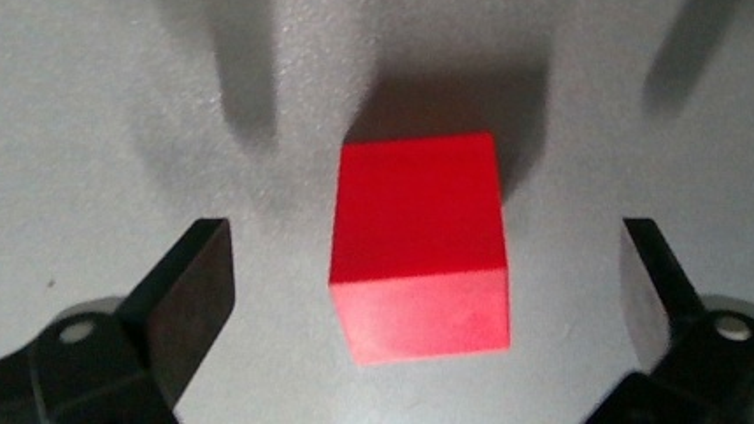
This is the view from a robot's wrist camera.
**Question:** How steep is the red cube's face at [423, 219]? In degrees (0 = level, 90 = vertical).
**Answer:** 90°

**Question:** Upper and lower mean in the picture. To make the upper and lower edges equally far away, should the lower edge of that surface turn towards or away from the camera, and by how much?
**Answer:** turn it away from the camera by 34°

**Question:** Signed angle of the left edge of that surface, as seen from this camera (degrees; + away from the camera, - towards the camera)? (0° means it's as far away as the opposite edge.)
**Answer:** 7

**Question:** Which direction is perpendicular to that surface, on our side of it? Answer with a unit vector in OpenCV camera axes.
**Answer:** x=-0.14, y=-0.56, z=-0.82

